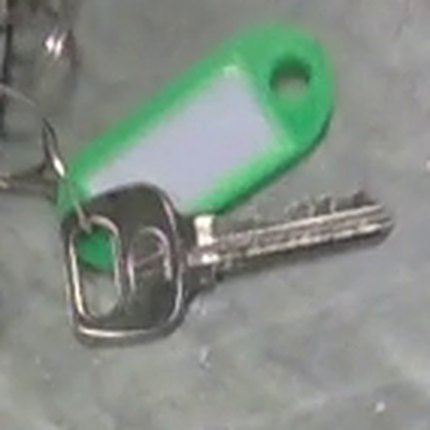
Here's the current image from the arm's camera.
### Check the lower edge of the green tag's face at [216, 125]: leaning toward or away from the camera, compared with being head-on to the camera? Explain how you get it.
Normal (right, down, forward): x=-0.15, y=-0.29, z=-0.95
Result: Toward the camera.

